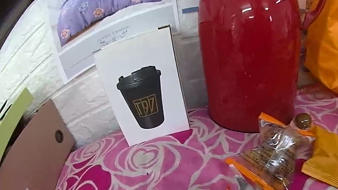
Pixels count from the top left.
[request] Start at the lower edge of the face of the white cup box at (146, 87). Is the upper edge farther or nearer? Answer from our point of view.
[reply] nearer
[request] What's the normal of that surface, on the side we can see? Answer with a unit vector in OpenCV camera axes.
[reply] [0.00, 0.35, -0.94]
